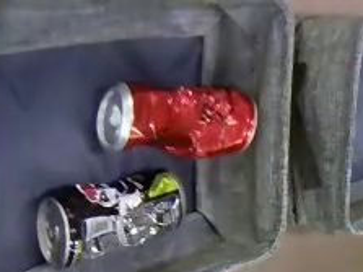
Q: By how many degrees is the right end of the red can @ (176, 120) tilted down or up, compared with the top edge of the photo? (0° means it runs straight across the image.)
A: Down by 3 deg.
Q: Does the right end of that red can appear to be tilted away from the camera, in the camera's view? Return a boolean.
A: True
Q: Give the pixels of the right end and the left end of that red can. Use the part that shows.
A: (256, 126) and (97, 118)
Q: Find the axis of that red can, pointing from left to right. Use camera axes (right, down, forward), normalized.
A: x=0.85, y=0.07, z=0.52
